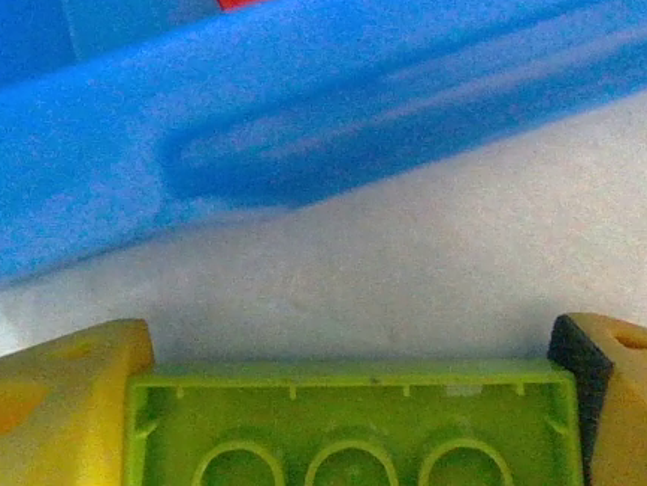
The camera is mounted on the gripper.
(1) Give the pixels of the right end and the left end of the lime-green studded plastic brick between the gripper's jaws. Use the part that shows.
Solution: 579,415 and 125,423
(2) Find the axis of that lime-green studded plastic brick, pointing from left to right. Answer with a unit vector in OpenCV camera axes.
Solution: x=1.00, y=-0.02, z=-0.06
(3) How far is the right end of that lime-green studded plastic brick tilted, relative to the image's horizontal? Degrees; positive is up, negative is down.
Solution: 1
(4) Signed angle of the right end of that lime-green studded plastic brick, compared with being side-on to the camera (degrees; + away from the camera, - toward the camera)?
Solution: -1
